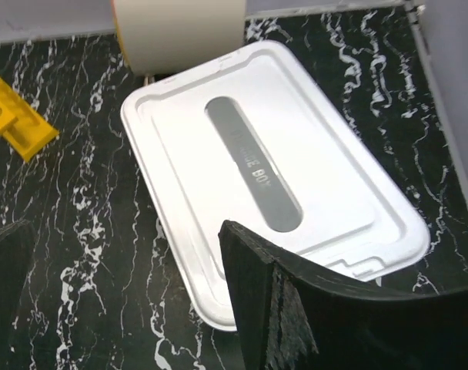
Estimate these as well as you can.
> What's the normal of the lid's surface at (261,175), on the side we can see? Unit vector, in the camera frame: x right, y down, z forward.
x=0.02, y=-0.42, z=-0.91
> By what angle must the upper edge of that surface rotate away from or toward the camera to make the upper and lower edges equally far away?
Turn it 27° toward the camera
